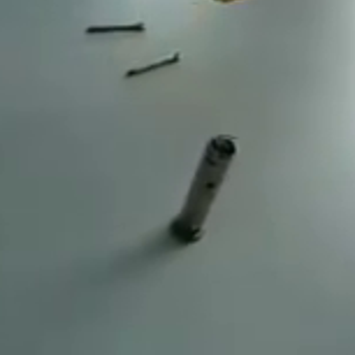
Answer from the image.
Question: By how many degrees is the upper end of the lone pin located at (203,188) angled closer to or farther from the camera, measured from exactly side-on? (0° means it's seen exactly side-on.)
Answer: 45 deg closer

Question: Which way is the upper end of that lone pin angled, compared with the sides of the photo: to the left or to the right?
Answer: right

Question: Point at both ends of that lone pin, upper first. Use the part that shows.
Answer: (225,134) and (180,241)

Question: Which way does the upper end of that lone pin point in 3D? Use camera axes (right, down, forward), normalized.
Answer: [0.24, -0.68, -0.69]

